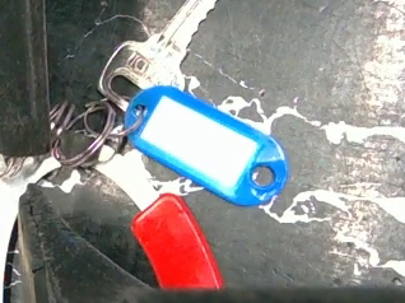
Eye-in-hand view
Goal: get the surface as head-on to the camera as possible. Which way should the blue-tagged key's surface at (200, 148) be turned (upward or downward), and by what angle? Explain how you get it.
Normal (right, down, forward): [0.03, -0.09, -1.00]
Result: turn it downward by 5°

